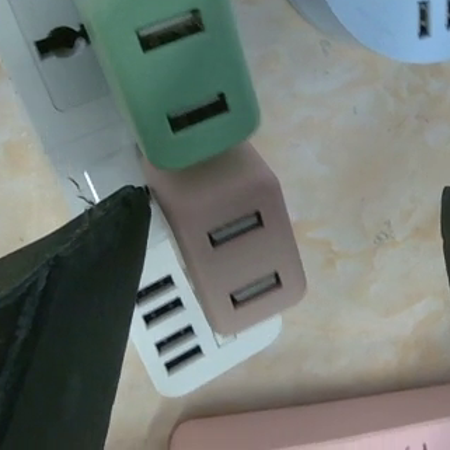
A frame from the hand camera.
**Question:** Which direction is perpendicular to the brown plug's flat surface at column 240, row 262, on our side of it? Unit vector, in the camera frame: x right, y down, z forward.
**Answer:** x=0.31, y=0.47, z=-0.82

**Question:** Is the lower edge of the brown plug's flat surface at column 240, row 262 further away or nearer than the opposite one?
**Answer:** further away

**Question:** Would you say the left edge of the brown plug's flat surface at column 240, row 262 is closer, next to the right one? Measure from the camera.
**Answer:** yes

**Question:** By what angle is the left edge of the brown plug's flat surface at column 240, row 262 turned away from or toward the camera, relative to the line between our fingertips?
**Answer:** 24 degrees toward

